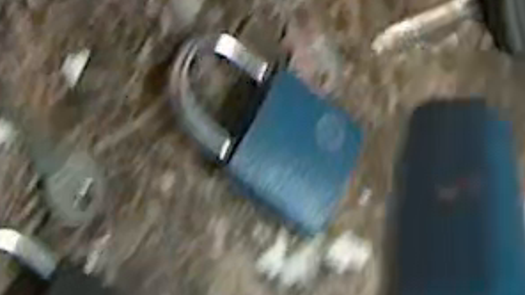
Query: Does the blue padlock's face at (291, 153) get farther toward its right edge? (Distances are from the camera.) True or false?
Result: True.
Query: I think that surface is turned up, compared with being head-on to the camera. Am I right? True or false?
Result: True.
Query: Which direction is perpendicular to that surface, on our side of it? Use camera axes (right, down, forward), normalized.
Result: (0.44, -0.20, -0.88)
